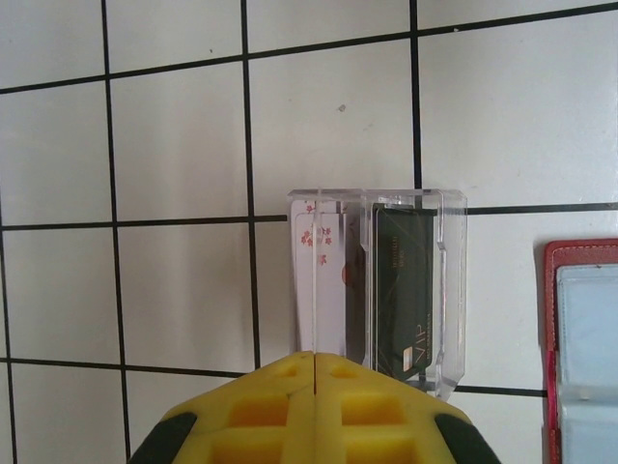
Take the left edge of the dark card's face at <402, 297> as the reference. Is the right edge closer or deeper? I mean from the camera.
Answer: Deeper
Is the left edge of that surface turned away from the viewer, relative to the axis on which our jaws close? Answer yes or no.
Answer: No
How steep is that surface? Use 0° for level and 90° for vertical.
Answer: 58°
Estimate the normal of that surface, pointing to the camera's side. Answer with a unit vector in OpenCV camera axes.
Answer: (0.72, 0.02, -0.70)
